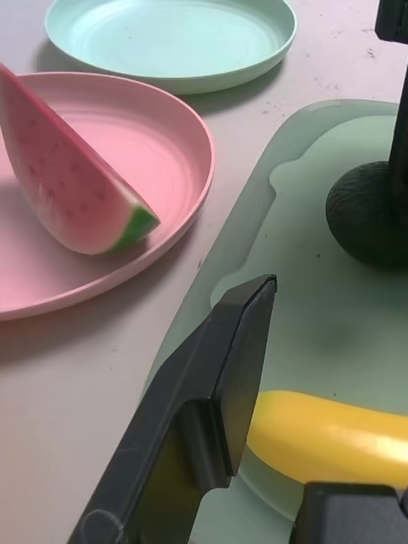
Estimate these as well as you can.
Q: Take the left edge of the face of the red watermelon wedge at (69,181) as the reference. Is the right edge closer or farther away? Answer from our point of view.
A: closer
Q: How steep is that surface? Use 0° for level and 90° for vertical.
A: 61°
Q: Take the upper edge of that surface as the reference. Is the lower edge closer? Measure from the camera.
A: no
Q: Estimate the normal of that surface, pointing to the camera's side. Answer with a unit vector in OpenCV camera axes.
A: [-0.66, 0.26, -0.70]
